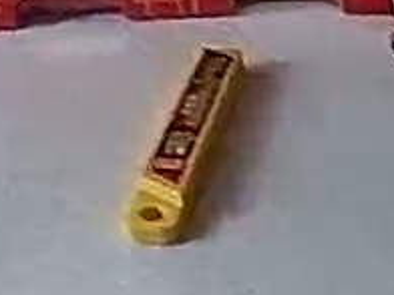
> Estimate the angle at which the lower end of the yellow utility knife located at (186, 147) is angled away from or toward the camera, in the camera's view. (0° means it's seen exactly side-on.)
54° toward the camera
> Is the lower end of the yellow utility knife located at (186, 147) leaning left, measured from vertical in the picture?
Yes
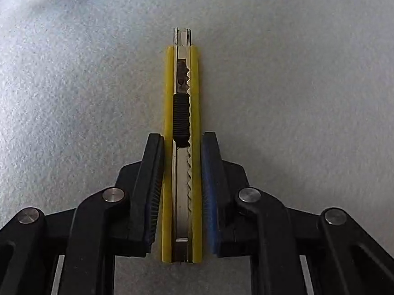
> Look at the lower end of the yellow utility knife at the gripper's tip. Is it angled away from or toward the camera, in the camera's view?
Toward the camera
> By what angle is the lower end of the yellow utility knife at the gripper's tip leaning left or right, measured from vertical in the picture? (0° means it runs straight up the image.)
0°
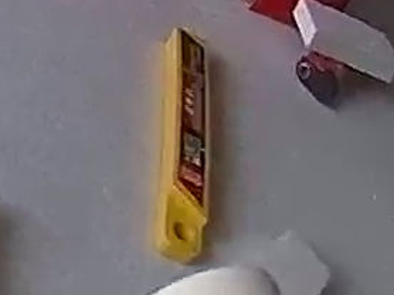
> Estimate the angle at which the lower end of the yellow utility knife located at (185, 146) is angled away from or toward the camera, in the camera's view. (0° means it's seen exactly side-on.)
47° toward the camera
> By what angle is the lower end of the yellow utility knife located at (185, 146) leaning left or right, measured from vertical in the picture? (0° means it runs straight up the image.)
1° left
